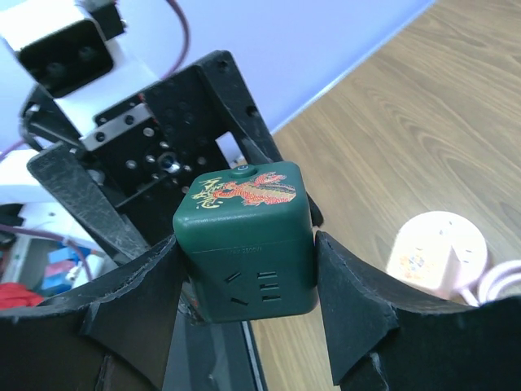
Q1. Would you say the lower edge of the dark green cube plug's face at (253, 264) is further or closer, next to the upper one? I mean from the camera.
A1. Further

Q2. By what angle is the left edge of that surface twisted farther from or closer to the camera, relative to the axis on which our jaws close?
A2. 1 degree farther from the camera

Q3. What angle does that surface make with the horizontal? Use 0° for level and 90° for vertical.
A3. 65 degrees

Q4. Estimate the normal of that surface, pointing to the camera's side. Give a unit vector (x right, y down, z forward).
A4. [-0.02, 0.42, -0.91]

